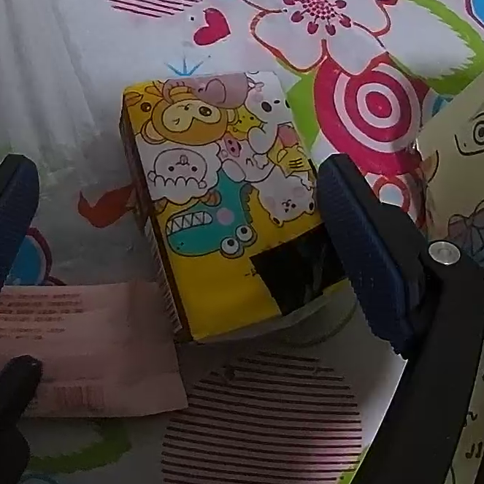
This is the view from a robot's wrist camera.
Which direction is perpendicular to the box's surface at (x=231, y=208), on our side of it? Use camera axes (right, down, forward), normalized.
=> [0.24, -0.24, -0.94]
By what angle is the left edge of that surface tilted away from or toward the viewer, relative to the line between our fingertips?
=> 6 deg toward the viewer
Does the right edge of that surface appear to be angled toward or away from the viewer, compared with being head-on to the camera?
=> Away from the viewer
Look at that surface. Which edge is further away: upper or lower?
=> The upper edge
